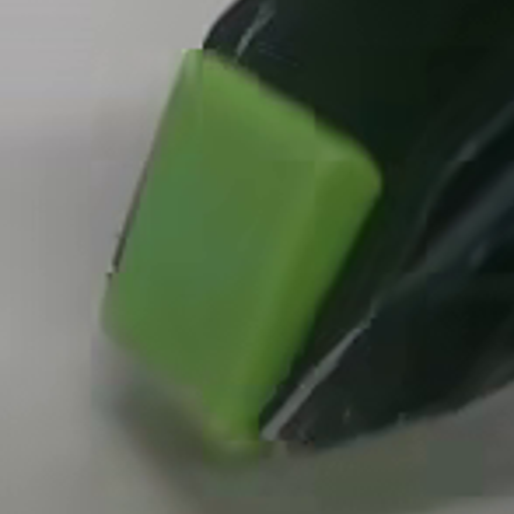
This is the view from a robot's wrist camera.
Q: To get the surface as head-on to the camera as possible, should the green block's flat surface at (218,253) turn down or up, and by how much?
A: turn it 6° down
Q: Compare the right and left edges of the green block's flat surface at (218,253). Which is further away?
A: left
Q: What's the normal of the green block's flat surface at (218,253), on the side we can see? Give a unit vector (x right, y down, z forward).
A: x=-0.71, y=-0.07, z=-0.70
